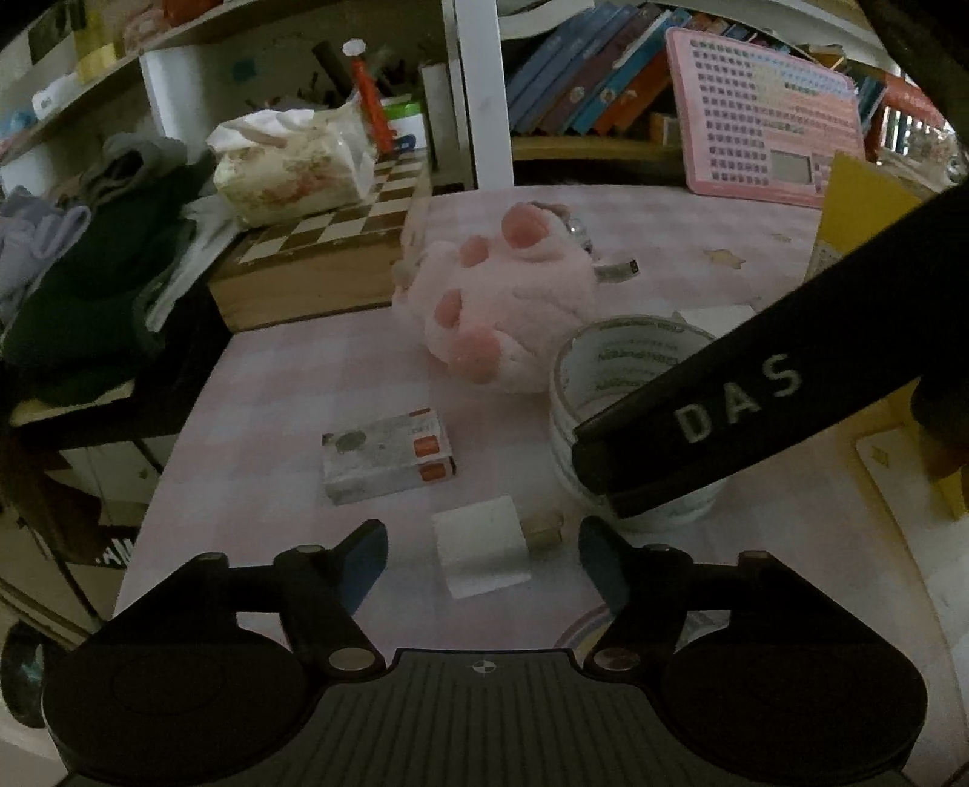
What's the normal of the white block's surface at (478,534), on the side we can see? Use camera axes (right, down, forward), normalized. x=-0.05, y=-0.70, z=-0.71
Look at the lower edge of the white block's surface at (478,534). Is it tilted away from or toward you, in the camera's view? toward me
